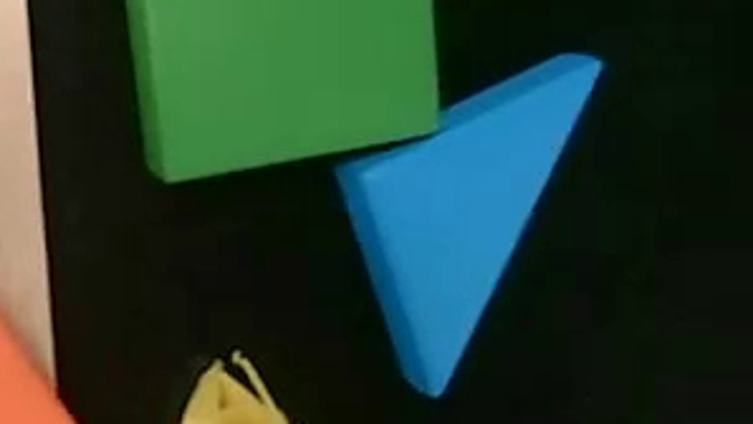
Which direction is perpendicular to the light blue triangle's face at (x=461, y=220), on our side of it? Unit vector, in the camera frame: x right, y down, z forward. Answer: x=0.47, y=0.23, z=-0.86
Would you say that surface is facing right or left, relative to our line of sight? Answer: right
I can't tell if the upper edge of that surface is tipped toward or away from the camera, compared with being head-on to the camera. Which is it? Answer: toward
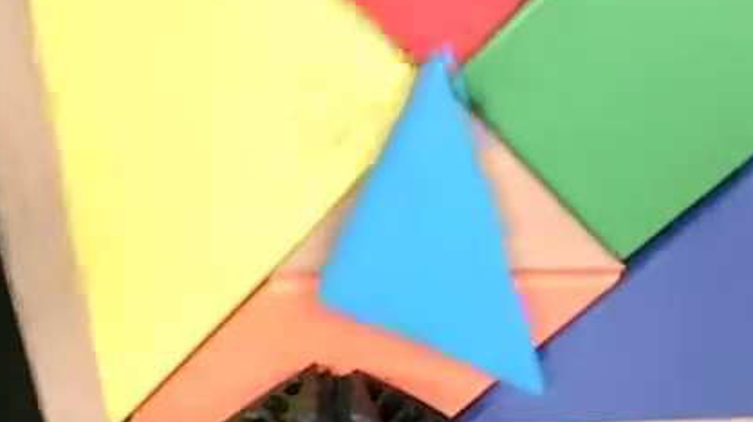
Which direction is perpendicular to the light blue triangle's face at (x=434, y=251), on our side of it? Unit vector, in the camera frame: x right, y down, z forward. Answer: x=-0.03, y=0.41, z=-0.91
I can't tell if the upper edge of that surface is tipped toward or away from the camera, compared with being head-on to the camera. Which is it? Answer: toward
